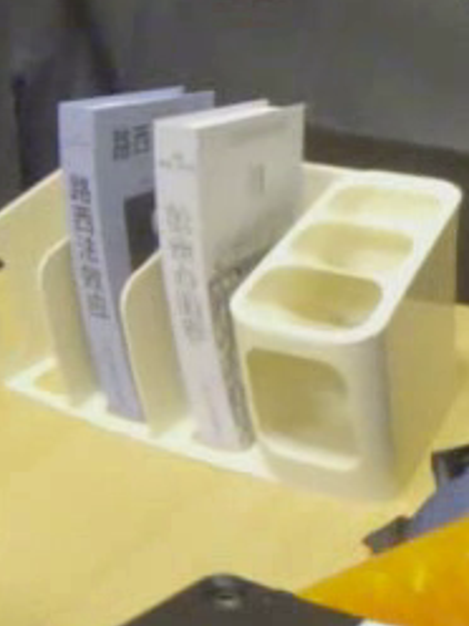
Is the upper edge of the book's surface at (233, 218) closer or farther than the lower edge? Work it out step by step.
Normal (right, down, forward): x=0.90, y=0.12, z=-0.42
Result: closer
